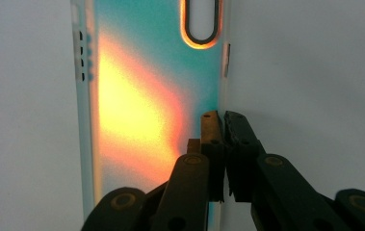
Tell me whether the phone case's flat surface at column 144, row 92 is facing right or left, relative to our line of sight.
left
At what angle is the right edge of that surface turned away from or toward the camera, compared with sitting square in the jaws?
3° toward
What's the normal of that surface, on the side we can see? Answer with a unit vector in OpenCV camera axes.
[-0.15, 0.15, -0.98]
